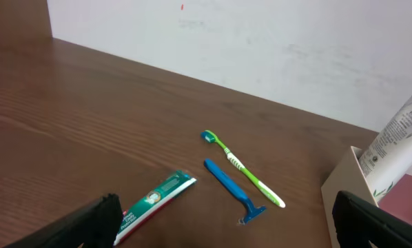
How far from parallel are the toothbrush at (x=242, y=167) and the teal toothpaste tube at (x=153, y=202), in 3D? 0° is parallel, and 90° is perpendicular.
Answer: 68°
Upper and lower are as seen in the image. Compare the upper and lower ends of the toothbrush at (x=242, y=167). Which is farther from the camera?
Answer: upper
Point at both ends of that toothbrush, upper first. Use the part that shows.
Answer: (x=204, y=129) and (x=282, y=208)
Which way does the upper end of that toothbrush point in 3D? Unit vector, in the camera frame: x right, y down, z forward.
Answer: (-0.55, -0.55, 0.63)
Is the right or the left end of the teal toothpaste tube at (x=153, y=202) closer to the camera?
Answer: left
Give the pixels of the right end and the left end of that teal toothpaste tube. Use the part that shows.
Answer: (x=189, y=171) and (x=109, y=239)
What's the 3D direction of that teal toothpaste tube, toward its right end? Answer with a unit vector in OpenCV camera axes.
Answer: (0.53, -0.32, 0.79)
